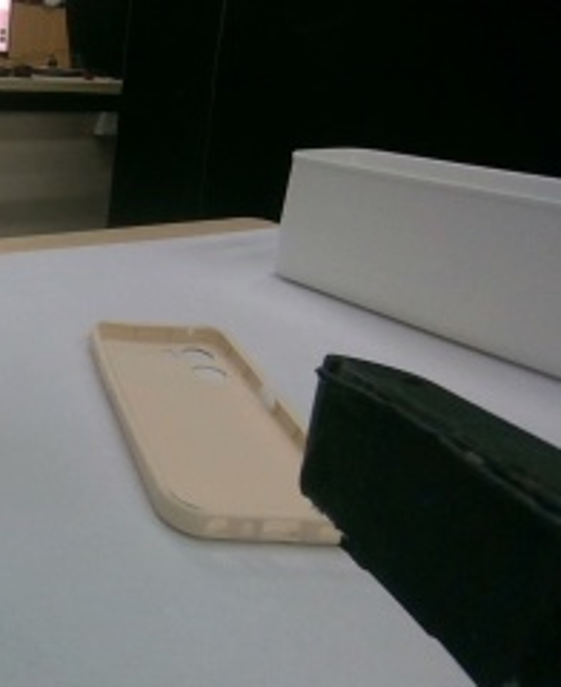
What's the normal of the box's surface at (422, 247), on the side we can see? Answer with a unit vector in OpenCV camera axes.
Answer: (-0.57, 0.23, -0.79)
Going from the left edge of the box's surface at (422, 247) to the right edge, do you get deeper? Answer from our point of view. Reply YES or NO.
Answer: NO
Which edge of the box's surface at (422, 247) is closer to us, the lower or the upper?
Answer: upper
